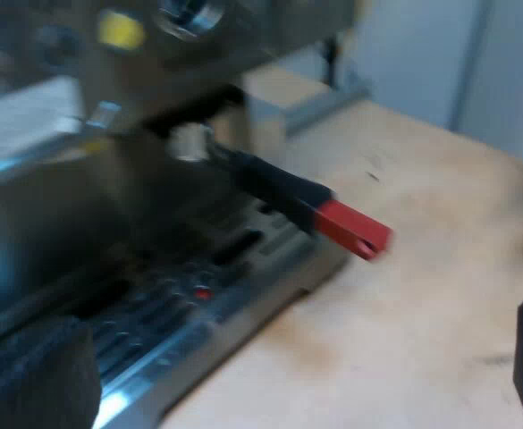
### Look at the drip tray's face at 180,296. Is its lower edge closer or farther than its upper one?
Closer

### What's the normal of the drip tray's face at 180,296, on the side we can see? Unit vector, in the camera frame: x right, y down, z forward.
(-0.02, -0.79, -0.61)

